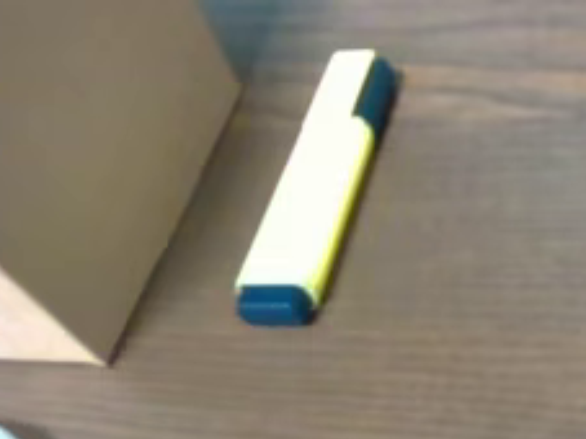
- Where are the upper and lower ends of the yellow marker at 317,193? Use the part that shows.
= 371,51 and 267,329
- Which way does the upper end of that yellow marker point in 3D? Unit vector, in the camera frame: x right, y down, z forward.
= x=0.31, y=-0.74, z=0.59
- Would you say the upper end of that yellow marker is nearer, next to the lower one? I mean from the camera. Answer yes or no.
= no
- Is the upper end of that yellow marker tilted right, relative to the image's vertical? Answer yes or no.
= yes
